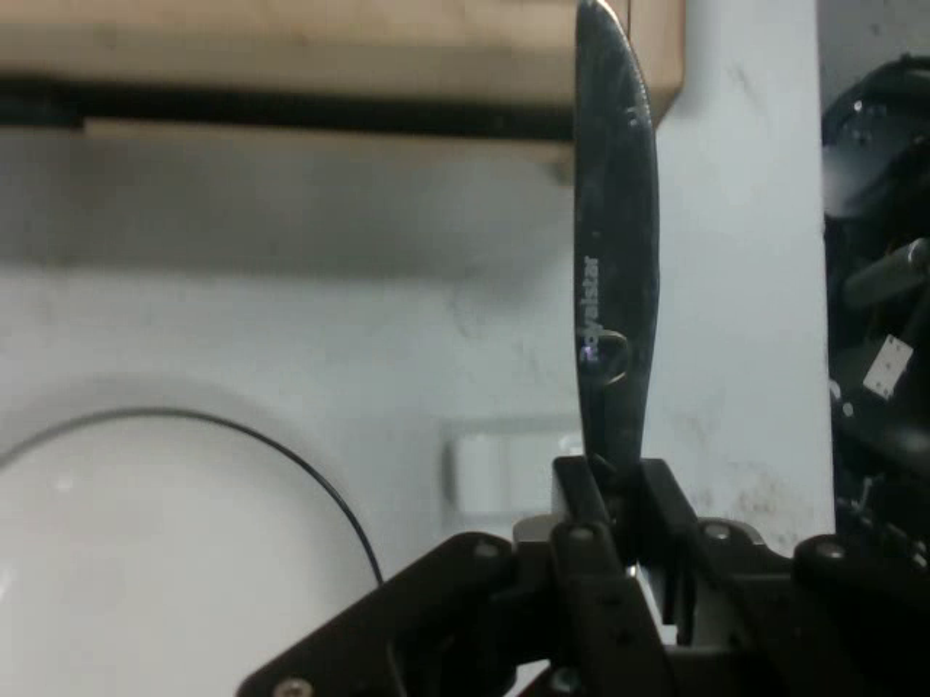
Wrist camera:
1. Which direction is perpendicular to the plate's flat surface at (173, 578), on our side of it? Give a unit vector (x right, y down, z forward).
[0.03, -0.09, -1.00]
